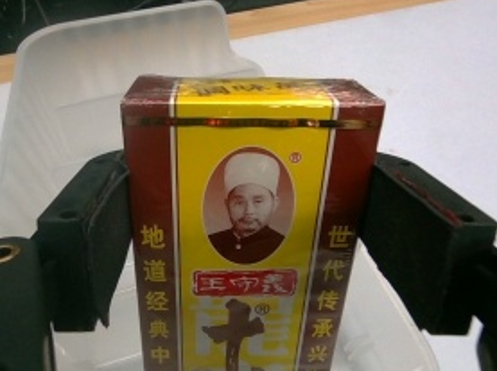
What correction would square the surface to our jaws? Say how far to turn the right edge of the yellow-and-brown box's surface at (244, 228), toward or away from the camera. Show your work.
Normal (right, down, forward): x=0.10, y=0.39, z=-0.92
Line between the fingertips: x=0.99, y=0.00, z=0.10
Result: 0 deg.
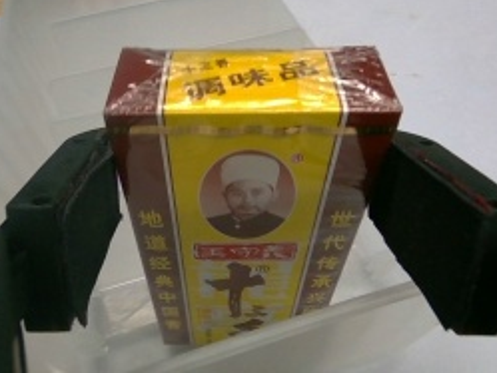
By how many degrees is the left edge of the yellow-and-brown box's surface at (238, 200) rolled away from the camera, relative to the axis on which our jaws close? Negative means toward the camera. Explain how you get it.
Normal (right, down, forward): x=0.07, y=0.69, z=-0.72
Line between the fingertips: x=0.99, y=-0.01, z=0.10
Result: 0
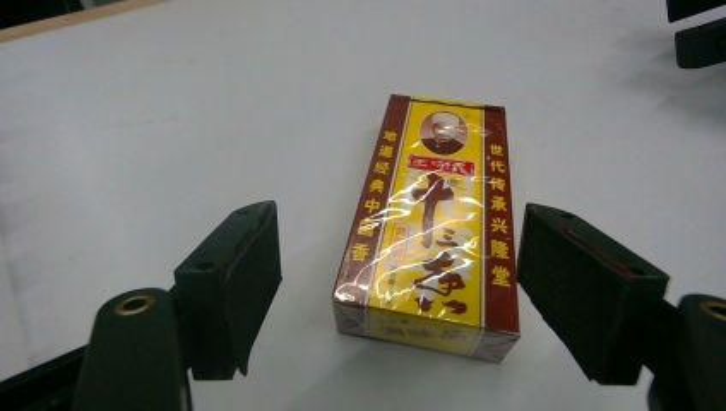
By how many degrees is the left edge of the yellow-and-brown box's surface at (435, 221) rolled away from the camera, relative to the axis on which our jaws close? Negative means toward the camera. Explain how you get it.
Normal (right, down, forward): x=0.00, y=-0.66, z=-0.75
Line between the fingertips: x=1.00, y=0.00, z=0.00
Result: 0
